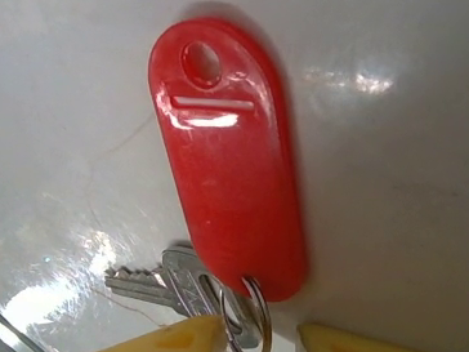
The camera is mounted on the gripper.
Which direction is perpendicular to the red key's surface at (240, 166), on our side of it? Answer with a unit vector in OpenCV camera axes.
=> [-0.49, 0.50, -0.72]
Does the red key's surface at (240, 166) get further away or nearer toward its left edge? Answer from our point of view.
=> further away
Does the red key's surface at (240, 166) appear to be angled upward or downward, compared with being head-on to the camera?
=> downward
